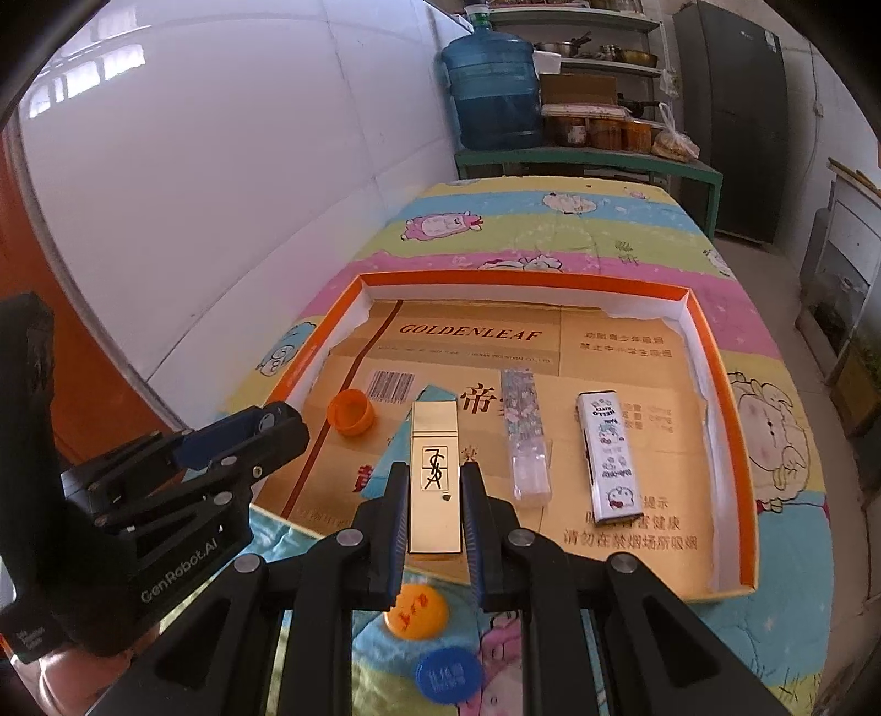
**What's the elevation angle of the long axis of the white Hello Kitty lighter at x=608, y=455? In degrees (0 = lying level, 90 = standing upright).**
4°

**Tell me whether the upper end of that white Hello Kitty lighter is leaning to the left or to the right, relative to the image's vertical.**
left

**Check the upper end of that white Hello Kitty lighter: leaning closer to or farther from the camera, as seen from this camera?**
farther

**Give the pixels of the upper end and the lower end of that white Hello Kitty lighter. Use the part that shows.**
x=594, y=389 and x=618, y=522

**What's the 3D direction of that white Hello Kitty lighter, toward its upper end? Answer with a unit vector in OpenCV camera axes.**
(0.08, -0.74, 0.67)

